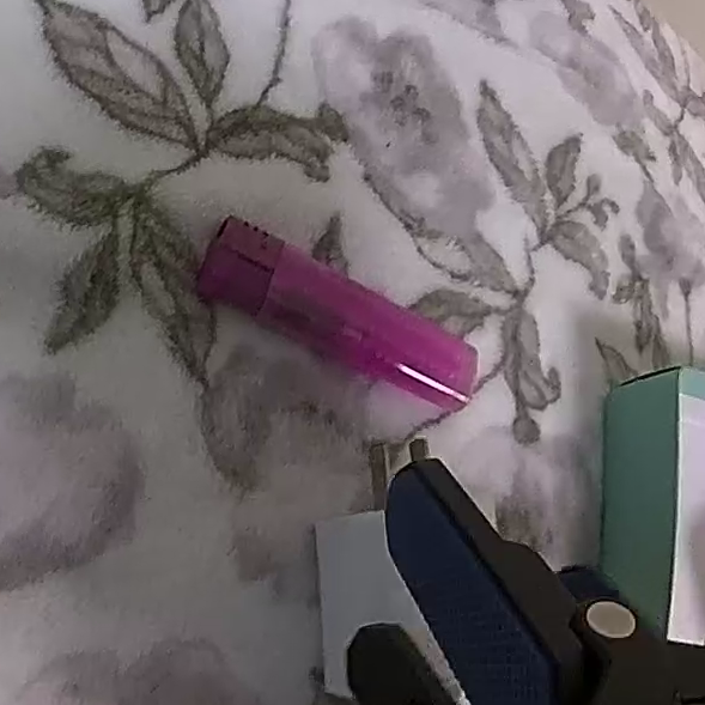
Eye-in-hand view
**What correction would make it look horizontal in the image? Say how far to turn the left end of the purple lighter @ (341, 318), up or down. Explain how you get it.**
Ends: left (207, 249); right (473, 389)
Result: turn it 28 degrees down

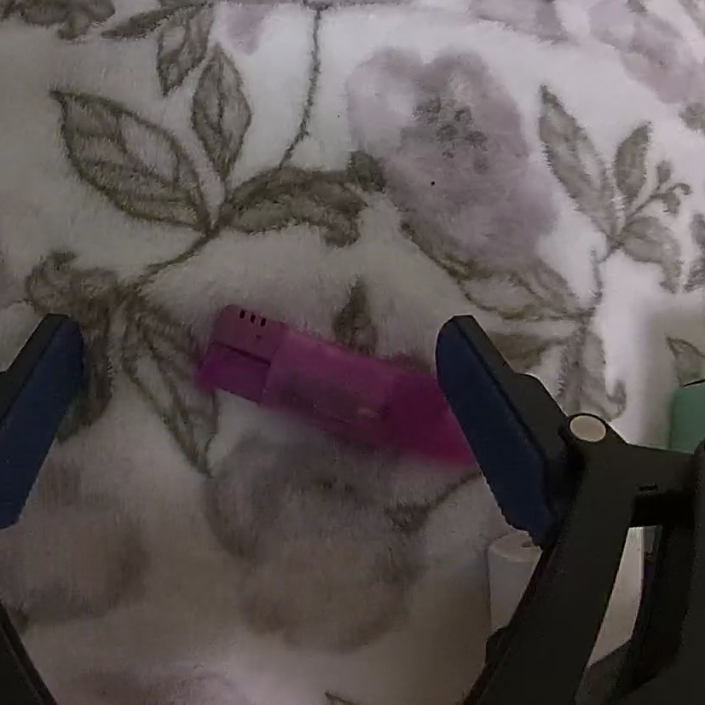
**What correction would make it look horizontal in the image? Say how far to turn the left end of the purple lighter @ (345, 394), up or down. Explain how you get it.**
Ends: left (209, 334); right (483, 445)
Result: turn it 22 degrees down

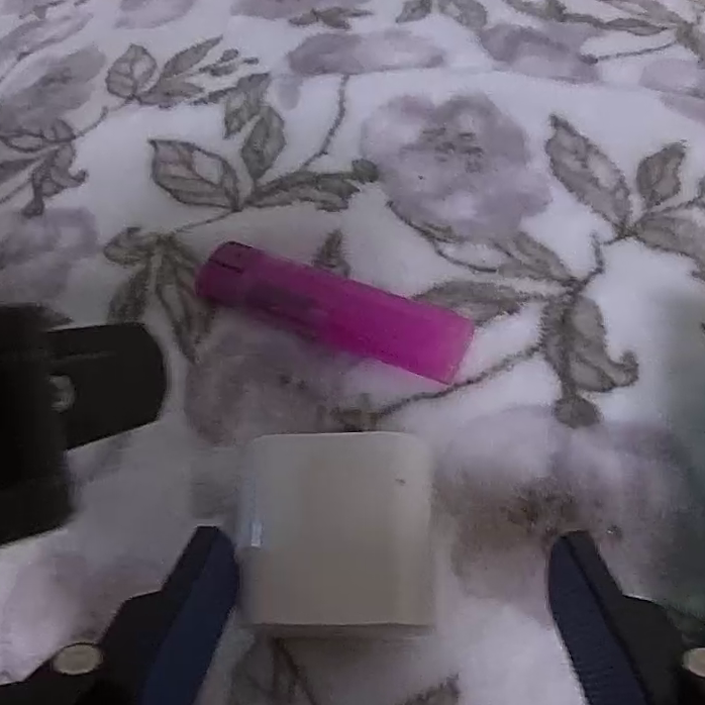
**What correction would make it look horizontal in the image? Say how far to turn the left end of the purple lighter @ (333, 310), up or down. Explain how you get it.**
Ends: left (201, 261); right (465, 360)
Result: turn it 21 degrees down

